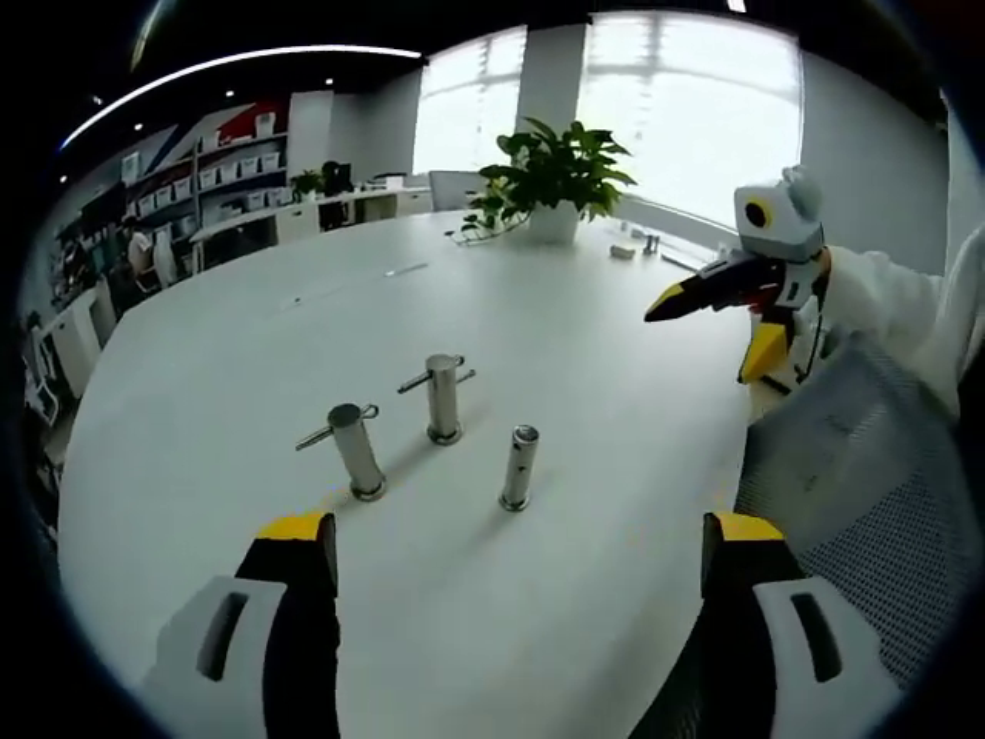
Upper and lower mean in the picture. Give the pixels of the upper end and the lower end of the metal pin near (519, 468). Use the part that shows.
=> (526, 425) and (512, 511)
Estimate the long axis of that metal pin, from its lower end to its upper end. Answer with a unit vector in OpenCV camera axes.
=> x=0.05, y=-0.82, z=-0.57
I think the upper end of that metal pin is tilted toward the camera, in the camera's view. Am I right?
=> yes
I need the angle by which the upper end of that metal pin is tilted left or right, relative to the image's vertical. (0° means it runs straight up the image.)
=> right by 9°
